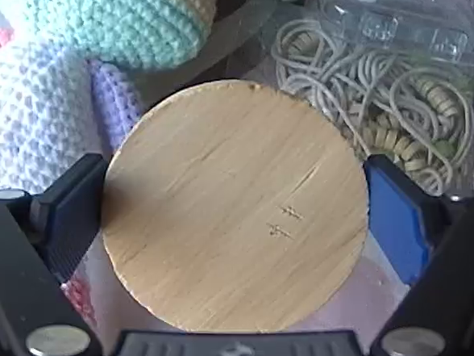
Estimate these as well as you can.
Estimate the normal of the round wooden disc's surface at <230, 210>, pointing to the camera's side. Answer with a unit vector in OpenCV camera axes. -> x=0.03, y=0.21, z=-0.98
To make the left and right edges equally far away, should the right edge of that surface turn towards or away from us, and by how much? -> turn it 1° towards us
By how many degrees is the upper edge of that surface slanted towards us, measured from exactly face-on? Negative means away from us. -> 15
